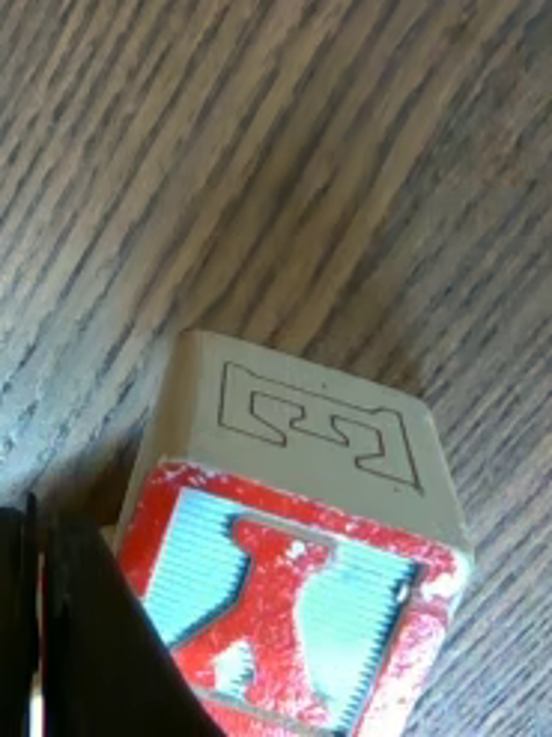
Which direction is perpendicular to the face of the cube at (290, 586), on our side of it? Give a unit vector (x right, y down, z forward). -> x=0.00, y=0.42, z=-0.91
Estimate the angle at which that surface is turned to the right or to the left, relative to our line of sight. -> 0°
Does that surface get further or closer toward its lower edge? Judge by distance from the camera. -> Further
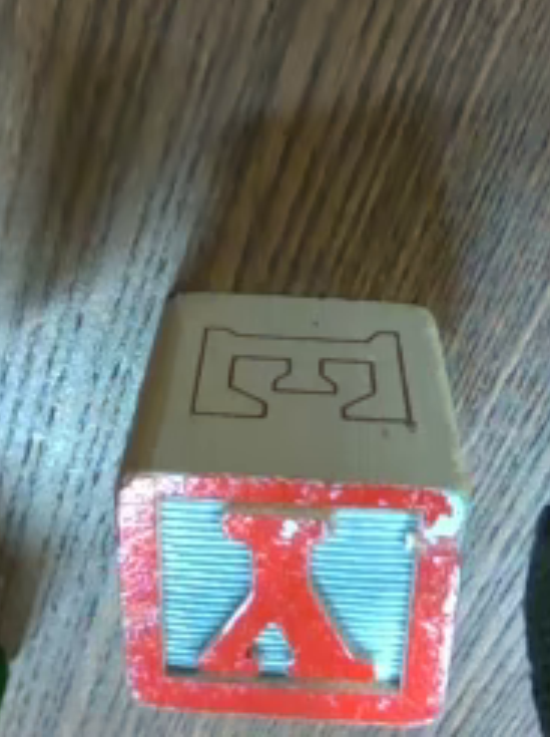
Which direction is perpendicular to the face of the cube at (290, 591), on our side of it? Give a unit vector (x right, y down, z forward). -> x=-0.06, y=0.51, z=-0.86
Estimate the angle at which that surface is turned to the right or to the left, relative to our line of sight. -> 4° left
